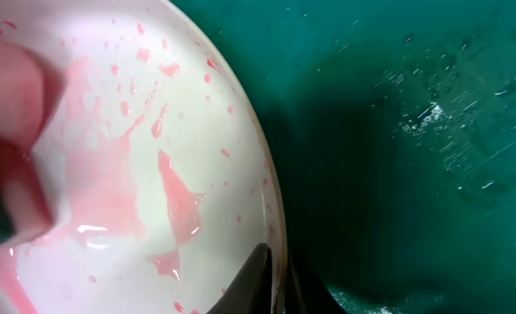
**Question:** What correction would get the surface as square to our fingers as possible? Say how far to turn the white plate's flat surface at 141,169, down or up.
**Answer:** Turn it 20 degrees down

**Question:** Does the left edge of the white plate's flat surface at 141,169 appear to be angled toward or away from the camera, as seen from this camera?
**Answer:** Away from the camera

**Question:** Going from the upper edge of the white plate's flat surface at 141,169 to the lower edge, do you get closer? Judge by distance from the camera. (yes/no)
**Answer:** No

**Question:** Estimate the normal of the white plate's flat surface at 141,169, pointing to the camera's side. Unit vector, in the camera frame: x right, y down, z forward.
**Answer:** x=-0.36, y=0.07, z=-0.93

